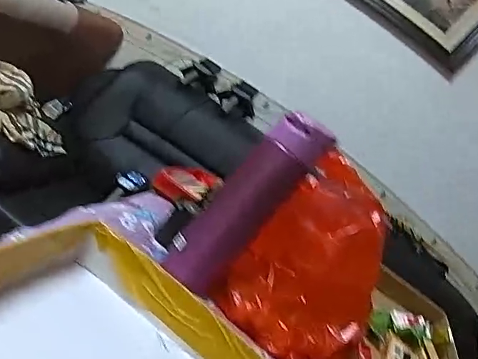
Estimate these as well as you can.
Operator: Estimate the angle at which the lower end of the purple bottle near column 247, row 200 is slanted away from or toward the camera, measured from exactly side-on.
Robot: Away by 4 degrees.
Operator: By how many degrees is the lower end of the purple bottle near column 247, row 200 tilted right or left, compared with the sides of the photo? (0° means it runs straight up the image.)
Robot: Left by 40 degrees.
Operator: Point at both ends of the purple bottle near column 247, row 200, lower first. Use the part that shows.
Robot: column 181, row 283 and column 316, row 120
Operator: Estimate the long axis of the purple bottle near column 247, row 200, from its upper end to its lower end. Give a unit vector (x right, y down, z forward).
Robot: x=-0.62, y=0.79, z=0.04
